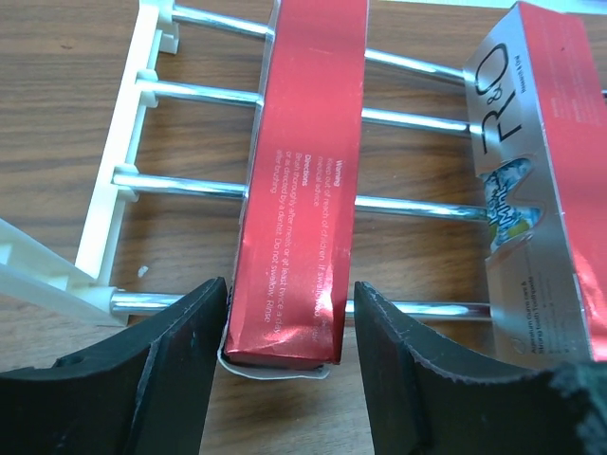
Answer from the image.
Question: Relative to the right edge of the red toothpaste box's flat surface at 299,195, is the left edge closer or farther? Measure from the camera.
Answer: closer

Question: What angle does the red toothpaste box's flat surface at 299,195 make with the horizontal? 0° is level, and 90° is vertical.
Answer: 3°

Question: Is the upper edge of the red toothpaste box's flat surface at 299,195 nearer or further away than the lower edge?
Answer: further away

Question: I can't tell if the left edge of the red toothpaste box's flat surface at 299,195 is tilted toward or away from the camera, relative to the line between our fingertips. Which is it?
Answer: toward

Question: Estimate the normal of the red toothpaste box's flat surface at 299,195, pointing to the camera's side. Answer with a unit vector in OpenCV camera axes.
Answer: (0.14, -0.32, -0.94)

